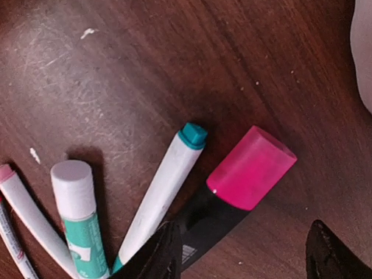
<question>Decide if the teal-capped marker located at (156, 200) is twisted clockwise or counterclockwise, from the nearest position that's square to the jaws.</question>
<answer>CW</answer>
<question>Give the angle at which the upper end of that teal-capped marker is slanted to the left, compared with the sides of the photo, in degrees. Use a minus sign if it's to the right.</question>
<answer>-29</answer>
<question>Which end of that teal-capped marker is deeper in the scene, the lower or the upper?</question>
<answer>lower</answer>
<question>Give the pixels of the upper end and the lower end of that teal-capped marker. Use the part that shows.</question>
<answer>(199, 126) and (115, 275)</answer>
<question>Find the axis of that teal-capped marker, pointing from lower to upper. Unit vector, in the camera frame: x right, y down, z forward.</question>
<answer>x=0.47, y=-0.81, z=-0.35</answer>
